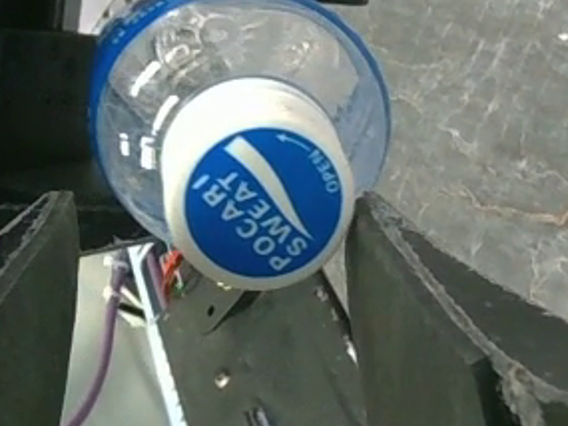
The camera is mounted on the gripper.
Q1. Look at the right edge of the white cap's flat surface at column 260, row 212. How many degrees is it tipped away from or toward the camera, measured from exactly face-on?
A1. 4 degrees away.

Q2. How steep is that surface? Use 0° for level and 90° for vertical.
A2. 68 degrees.

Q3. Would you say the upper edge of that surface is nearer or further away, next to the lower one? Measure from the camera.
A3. Nearer.

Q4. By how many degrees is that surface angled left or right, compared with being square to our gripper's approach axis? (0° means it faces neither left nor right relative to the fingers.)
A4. 2 degrees right.

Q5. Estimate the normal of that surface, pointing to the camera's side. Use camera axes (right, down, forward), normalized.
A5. [0.10, 0.35, -0.93]

